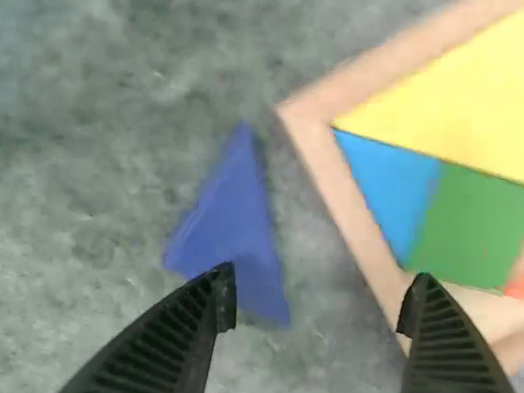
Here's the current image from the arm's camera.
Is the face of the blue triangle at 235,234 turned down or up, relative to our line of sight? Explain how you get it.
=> Normal (right, down, forward): (0.07, 0.30, -0.95)
Result: Down.
